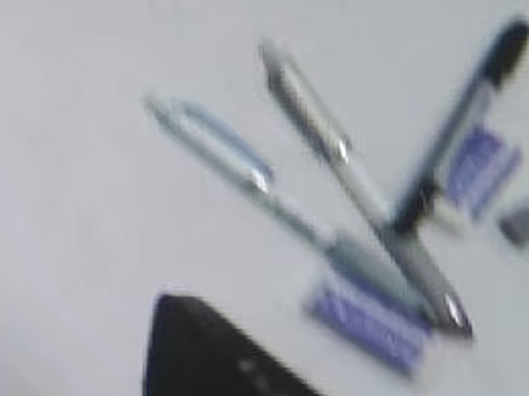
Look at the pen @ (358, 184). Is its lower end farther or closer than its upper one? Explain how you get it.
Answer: Ends: lower (467, 337); upper (258, 46)
Axis, upper to lower (right, down, forward): [0.51, 0.84, -0.19]
Result: closer
